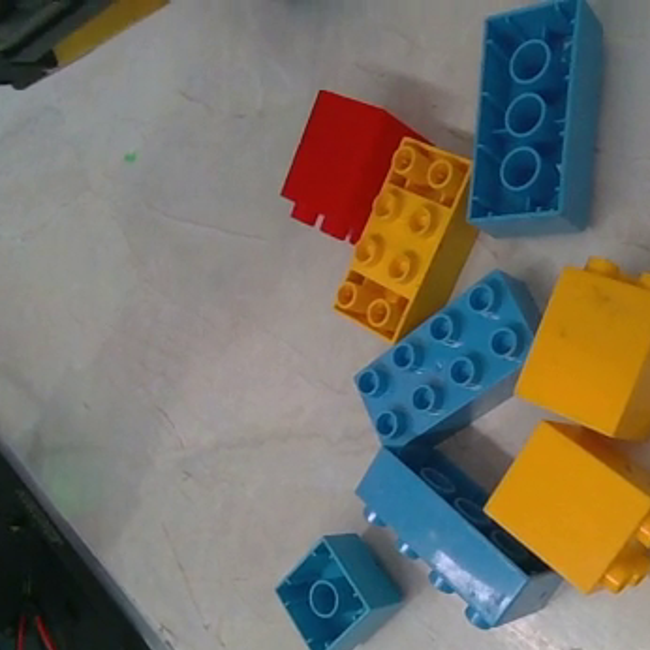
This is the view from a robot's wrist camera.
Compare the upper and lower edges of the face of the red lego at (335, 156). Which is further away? upper
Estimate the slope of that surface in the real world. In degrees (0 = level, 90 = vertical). 1 degree
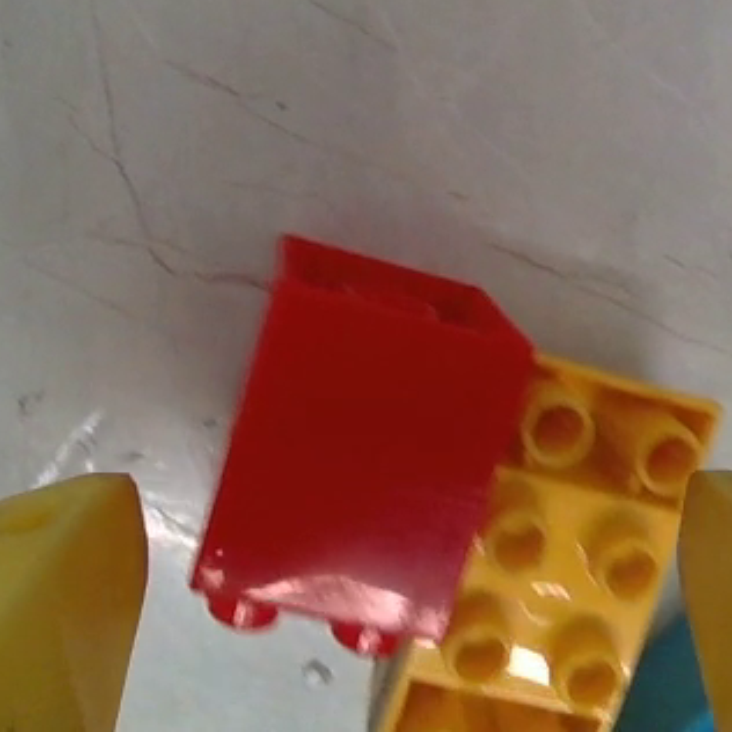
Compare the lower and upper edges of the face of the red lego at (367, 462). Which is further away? lower
